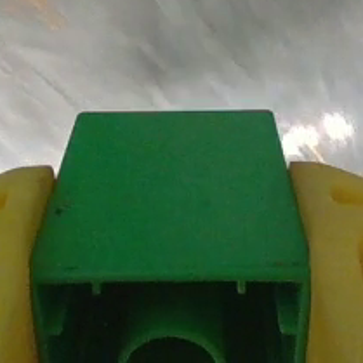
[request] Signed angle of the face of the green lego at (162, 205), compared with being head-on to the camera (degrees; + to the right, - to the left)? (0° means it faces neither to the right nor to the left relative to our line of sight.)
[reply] -3
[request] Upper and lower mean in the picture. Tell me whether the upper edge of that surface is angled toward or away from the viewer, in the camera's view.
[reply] away
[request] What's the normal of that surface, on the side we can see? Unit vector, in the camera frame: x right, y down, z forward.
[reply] (-0.02, -0.82, -0.57)
